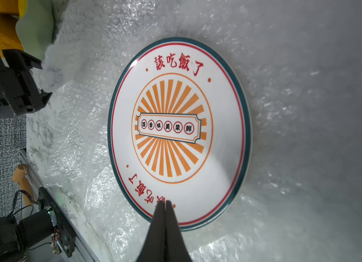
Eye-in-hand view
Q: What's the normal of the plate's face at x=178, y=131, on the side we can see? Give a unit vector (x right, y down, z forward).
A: [-0.49, 0.08, -0.87]
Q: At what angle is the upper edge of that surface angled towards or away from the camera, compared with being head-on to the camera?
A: 5° towards.
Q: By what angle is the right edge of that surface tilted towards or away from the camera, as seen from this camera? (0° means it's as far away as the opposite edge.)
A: 30° towards.
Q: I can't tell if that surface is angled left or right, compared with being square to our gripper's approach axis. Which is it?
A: Left.
